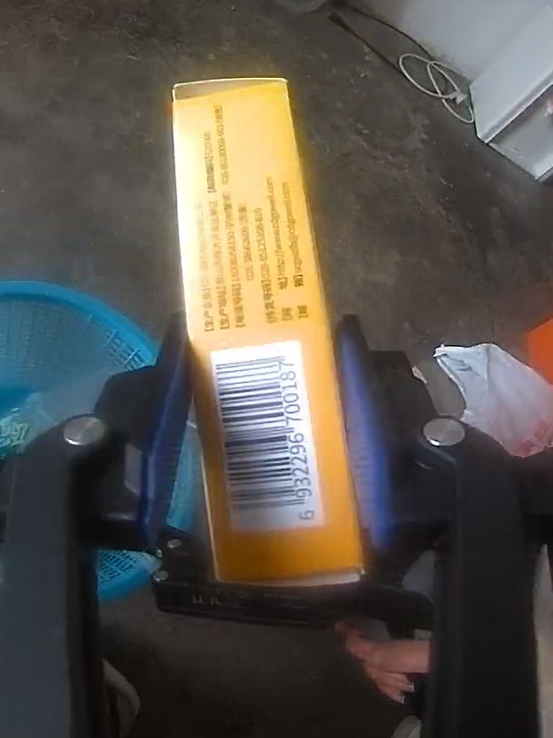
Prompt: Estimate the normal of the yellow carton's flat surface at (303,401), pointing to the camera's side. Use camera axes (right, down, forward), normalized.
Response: [-0.12, -0.14, -0.98]

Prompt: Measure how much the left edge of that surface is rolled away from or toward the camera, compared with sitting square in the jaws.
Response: 9° away from the camera

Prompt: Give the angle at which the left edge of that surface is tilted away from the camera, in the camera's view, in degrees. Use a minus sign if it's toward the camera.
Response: 4

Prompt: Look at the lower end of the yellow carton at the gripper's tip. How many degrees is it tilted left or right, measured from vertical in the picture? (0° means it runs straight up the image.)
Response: 7° right

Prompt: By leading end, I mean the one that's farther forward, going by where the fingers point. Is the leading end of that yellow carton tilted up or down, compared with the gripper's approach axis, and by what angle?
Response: 46° up

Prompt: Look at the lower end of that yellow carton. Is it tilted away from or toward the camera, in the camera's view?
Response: toward the camera

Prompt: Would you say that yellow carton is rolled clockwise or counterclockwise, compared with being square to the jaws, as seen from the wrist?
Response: counterclockwise

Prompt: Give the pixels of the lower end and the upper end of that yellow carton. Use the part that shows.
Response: (294,591) and (230,77)

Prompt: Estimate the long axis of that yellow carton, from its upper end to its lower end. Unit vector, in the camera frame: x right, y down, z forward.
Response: [0.13, 0.98, -0.18]

